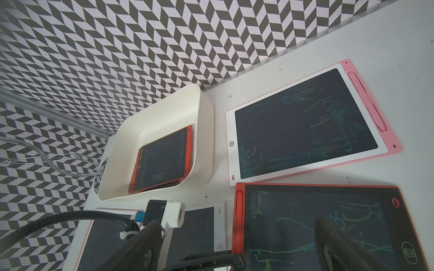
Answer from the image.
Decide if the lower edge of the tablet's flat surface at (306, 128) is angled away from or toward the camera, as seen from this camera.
Toward.

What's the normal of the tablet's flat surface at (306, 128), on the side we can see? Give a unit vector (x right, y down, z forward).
(-0.50, -0.43, -0.75)

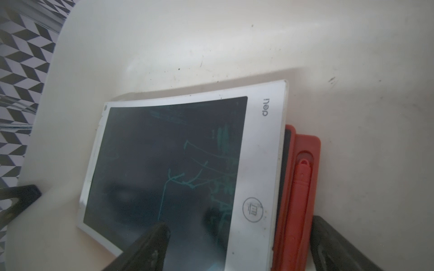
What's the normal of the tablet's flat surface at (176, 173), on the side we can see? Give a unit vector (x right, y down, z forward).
(-0.52, -0.19, -0.83)

